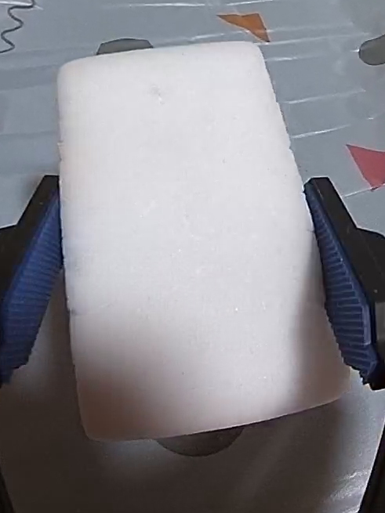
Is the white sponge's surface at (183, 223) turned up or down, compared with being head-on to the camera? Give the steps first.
Normal (right, down, forward): x=0.04, y=-0.24, z=-0.97
Result: up

